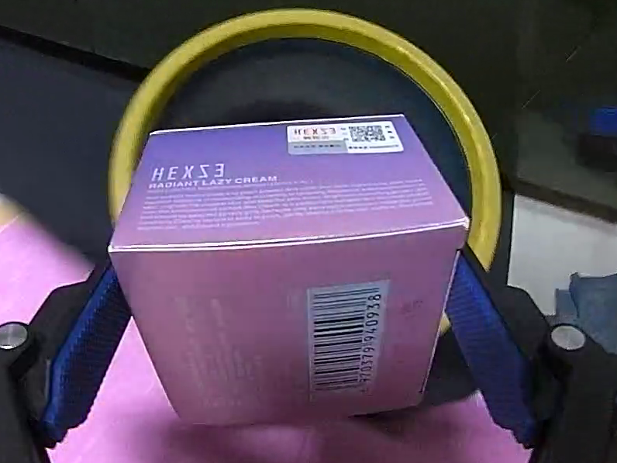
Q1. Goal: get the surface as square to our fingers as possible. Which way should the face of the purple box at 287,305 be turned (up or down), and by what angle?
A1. turn it 11 deg up

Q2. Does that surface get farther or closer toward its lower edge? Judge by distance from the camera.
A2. farther

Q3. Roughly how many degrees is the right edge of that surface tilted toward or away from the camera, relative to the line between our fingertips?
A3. 2 deg away from the camera

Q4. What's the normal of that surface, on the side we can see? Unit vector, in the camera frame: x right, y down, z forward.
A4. x=0.09, y=0.63, z=-0.77

